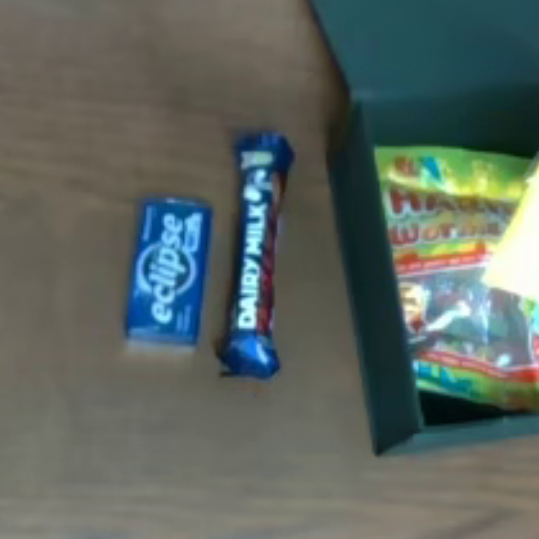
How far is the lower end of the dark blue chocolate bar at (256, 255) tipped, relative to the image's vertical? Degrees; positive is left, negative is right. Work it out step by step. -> Ends: lower (244, 377); upper (268, 131)
Result: 6
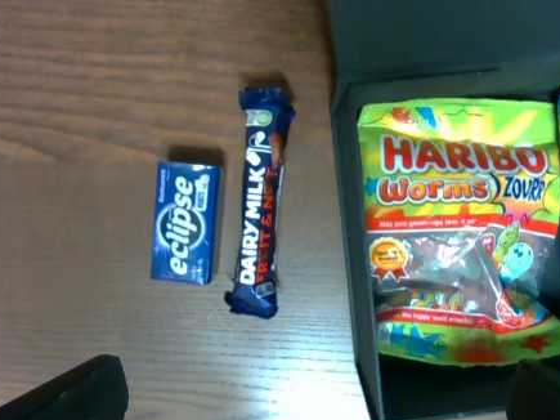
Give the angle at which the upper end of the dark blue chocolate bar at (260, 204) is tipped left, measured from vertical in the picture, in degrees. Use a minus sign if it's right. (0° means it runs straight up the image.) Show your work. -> Ends: upper (267, 88); lower (254, 317)
Result: -3
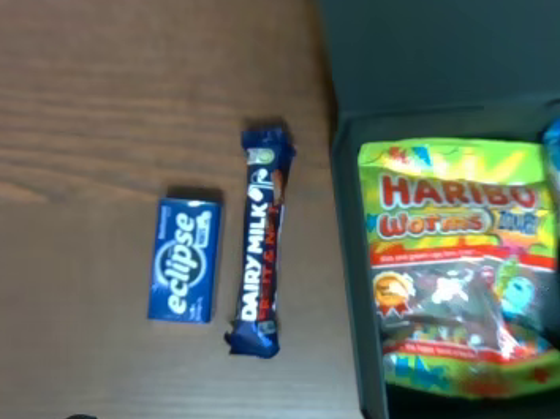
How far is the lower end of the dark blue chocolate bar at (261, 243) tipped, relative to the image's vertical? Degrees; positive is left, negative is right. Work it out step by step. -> Ends: lower (252, 357); upper (271, 127)
Result: 5
